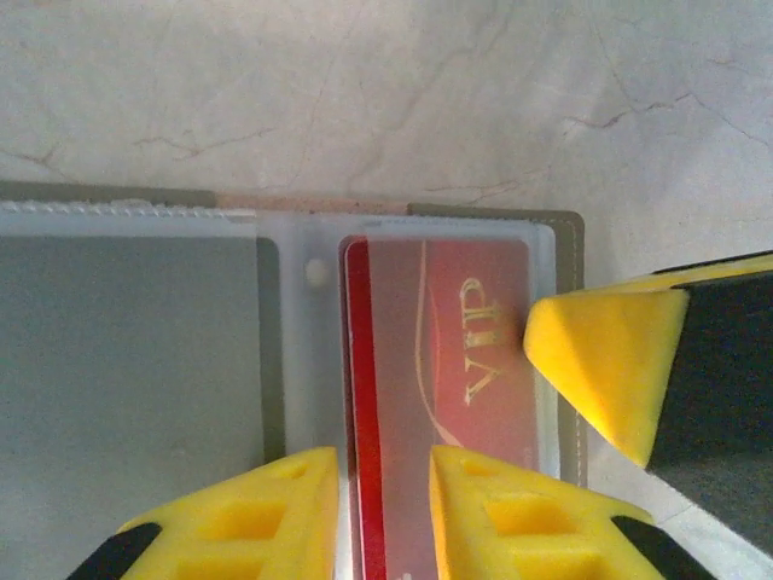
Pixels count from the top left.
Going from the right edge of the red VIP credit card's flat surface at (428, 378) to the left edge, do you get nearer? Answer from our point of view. Yes
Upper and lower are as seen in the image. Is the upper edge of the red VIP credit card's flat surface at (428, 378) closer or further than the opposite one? Closer
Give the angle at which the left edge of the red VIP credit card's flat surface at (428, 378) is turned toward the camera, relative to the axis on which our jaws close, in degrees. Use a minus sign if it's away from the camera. 26
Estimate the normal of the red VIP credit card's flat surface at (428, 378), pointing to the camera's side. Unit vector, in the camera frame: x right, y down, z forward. (0.46, 0.07, -0.89)
